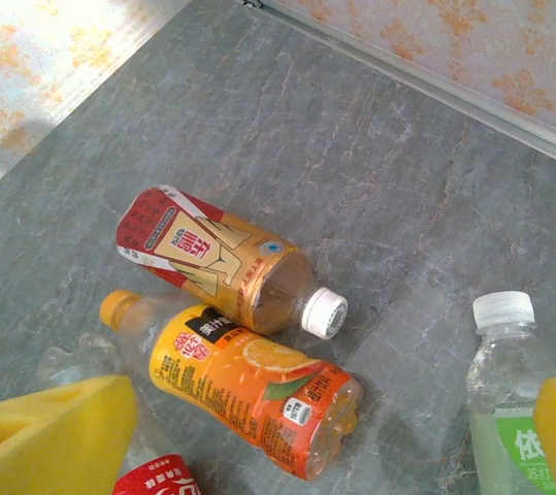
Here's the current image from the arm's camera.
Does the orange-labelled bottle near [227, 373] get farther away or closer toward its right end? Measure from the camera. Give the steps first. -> Ends: right [348, 440]; left [103, 302]
Axis, left to right (right, down, forward): [0.78, 0.27, -0.56]
Result: closer
